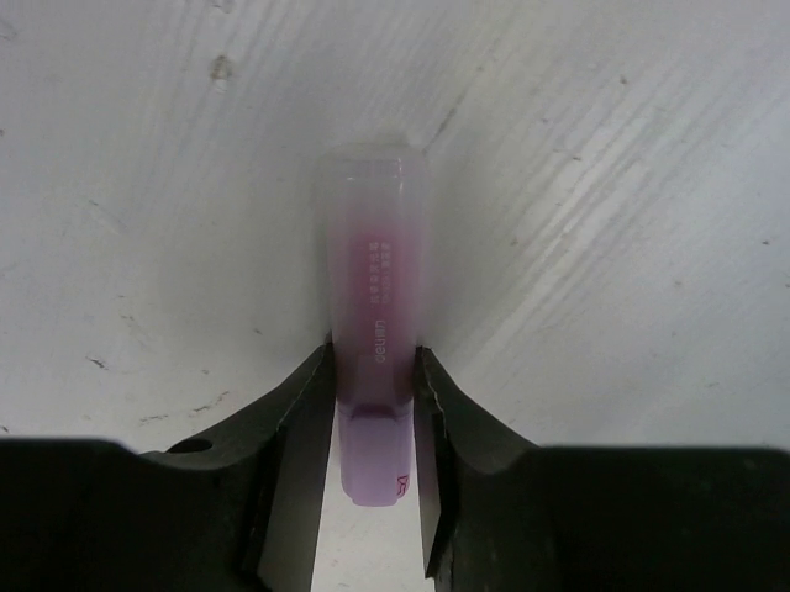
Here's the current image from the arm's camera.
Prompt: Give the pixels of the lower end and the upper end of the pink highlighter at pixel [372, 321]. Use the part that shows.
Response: [377, 506] and [368, 141]

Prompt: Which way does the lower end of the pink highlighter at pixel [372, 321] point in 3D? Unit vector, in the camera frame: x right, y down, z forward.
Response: x=0.00, y=0.90, z=0.43

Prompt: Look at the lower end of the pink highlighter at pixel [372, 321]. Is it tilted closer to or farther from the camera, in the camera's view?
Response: Farther from the camera

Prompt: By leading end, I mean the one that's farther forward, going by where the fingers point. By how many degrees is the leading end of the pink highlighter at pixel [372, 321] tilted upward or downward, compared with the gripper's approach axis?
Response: Upward by 65°

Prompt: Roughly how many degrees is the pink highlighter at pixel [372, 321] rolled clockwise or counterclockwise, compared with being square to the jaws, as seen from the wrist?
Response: Counterclockwise by 1°

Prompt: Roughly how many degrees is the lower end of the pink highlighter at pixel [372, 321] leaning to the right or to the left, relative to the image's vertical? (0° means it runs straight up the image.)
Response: To the right by 1°

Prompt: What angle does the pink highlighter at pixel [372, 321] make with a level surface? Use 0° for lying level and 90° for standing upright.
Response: 5°

